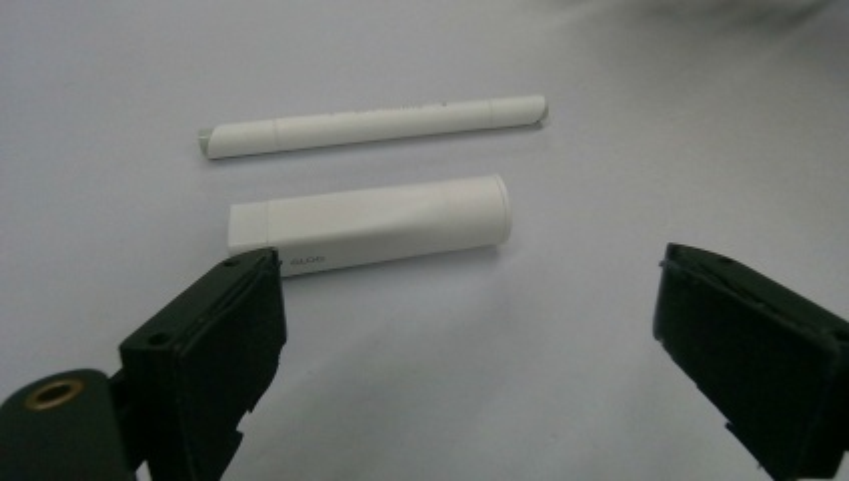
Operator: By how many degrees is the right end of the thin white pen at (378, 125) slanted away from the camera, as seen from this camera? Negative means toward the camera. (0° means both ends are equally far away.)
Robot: 8
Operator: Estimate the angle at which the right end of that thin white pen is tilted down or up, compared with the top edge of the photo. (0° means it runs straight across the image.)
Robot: Up by 6°
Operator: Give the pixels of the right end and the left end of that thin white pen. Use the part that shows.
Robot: (547, 107) and (200, 146)
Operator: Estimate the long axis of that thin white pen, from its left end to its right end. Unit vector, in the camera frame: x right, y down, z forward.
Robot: x=0.97, y=-0.16, z=0.19
